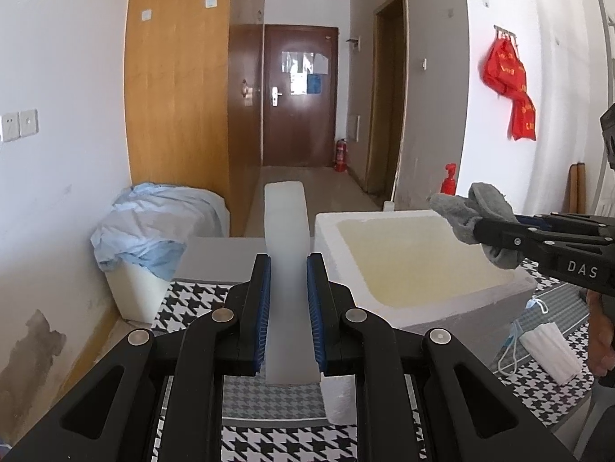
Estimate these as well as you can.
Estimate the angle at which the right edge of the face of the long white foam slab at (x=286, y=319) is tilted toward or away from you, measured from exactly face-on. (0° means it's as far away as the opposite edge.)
6° toward me

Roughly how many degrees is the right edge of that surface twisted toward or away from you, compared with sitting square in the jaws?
7° toward me

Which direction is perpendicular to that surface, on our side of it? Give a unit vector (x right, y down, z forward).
(-0.04, -0.43, -0.90)

